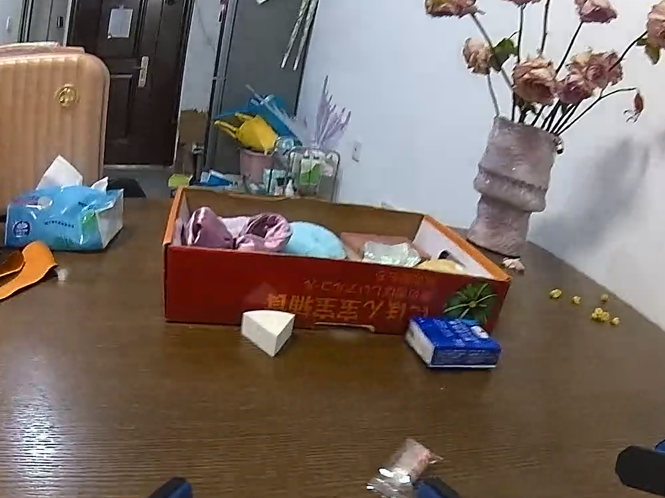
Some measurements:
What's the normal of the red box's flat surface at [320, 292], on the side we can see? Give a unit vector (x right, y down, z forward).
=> x=0.22, y=0.38, z=-0.90
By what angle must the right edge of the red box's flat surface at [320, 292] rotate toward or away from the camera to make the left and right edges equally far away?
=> Turn it toward the camera by 13 deg
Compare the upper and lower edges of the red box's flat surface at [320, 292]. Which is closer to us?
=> The upper edge
